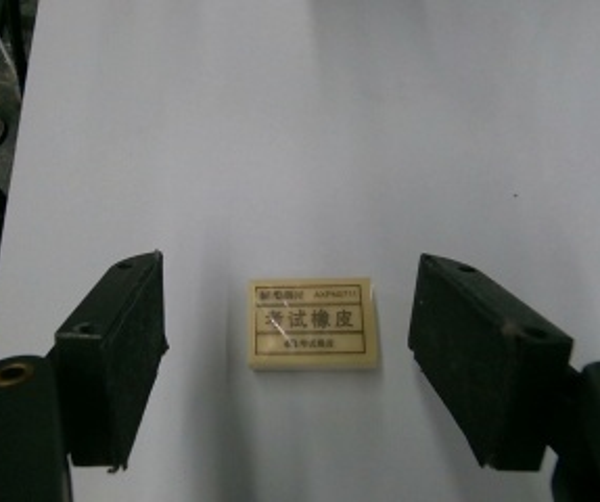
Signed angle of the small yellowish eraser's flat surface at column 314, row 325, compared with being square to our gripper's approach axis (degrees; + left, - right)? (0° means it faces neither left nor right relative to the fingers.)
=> 7
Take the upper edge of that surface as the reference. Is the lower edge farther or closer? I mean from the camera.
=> closer
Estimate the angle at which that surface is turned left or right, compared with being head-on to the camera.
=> 3° right
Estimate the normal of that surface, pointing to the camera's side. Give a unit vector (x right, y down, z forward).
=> (0.02, -0.32, -0.95)
